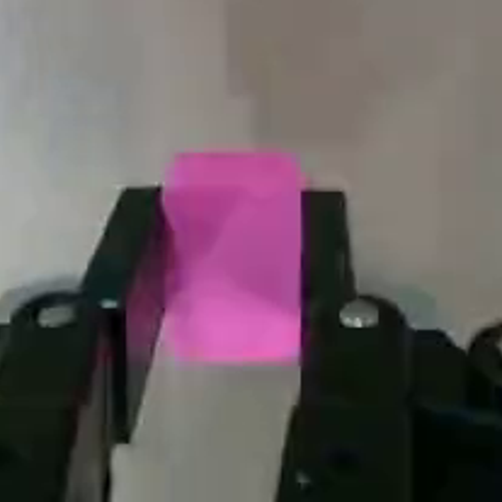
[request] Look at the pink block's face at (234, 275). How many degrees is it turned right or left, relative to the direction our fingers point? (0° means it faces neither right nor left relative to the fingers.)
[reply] Left by 1 degree
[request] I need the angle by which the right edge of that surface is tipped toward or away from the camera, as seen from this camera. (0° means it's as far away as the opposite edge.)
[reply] Toward the camera by 6 degrees
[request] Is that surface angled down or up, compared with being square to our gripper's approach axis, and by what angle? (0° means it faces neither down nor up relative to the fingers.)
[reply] Down by 5 degrees
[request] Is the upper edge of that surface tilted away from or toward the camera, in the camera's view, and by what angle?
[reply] Toward the camera by 33 degrees
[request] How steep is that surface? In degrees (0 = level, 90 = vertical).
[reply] 1 degree
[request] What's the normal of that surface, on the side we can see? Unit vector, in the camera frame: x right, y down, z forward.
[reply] (-0.07, 0.52, -0.85)
